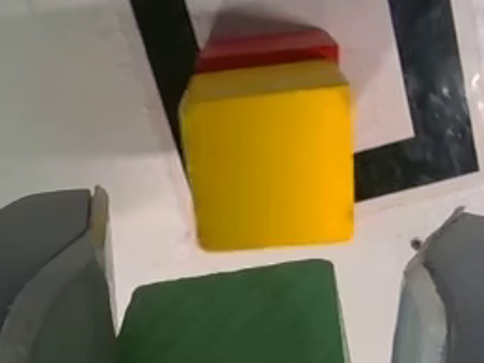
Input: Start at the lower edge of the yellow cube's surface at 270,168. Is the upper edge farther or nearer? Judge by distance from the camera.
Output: Nearer.
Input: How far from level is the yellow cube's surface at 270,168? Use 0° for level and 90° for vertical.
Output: 4°.
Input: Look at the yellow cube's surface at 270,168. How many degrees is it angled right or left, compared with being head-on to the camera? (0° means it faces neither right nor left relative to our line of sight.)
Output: 2° left.
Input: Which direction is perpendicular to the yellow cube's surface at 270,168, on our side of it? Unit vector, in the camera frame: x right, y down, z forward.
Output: x=-0.07, y=0.26, z=-0.96
